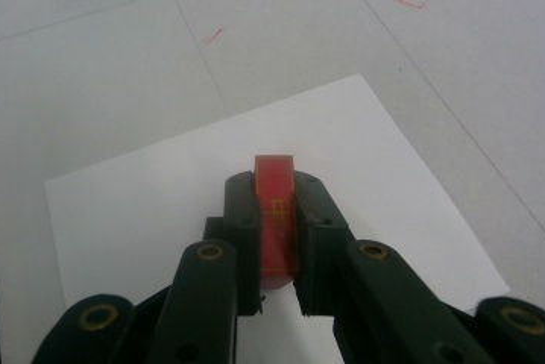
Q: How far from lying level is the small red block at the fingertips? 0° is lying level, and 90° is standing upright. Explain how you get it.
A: Ends: lower (281, 288); upper (273, 154)
Axis, upper to lower (right, down, forward): (0.05, 0.92, -0.38)
Up: (0.08, -0.37, -0.93)
Result: 1 degree
